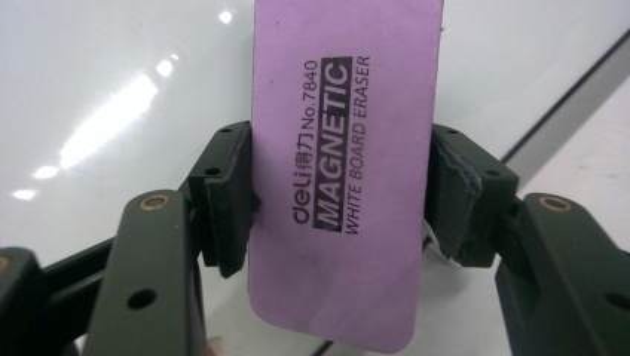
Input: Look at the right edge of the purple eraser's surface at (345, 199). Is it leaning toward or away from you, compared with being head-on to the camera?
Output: Toward.
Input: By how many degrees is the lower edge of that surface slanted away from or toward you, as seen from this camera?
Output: Away by 10°.
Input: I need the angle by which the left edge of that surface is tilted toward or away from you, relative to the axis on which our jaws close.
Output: Away by 15°.
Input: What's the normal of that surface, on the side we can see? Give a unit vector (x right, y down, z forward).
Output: (-0.25, 0.11, -0.96)
